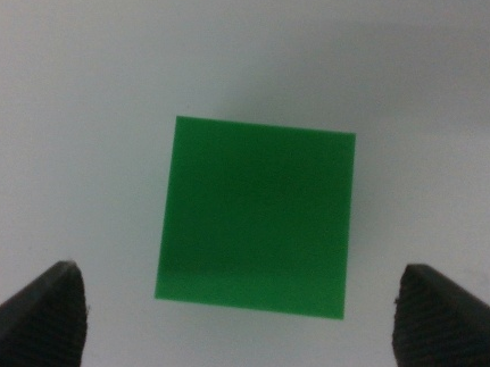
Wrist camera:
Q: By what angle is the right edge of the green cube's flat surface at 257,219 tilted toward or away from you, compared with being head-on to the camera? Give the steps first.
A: Normal (right, down, forward): (0.02, -0.09, -1.00)
Result: 2° away from me.
